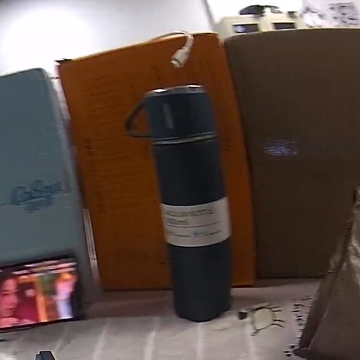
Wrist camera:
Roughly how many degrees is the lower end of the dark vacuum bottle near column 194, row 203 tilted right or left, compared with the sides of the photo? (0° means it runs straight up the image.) right by 8°
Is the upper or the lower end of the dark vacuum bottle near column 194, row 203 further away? the lower end
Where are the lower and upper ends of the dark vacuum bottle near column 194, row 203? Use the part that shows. column 205, row 321 and column 172, row 87
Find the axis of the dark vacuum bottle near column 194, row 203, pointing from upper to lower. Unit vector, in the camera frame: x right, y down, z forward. x=0.15, y=0.98, z=0.15
